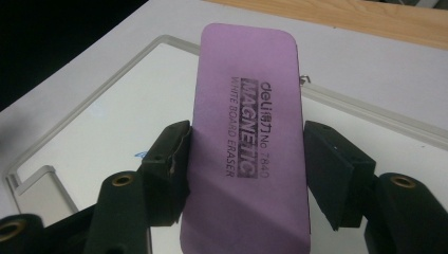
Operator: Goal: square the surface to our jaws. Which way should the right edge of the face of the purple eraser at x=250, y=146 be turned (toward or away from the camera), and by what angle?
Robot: 0°.
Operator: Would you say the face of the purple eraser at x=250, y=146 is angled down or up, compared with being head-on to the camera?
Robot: Up.
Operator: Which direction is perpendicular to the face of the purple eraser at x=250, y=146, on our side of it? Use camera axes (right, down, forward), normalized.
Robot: x=0.01, y=-0.31, z=-0.95
